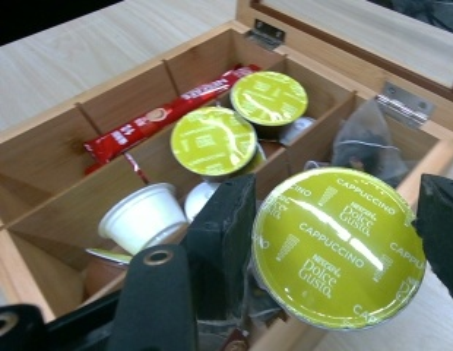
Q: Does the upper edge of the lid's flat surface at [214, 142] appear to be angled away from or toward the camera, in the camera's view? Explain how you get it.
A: Normal (right, down, forward): x=-0.01, y=-0.46, z=-0.89
Result: away
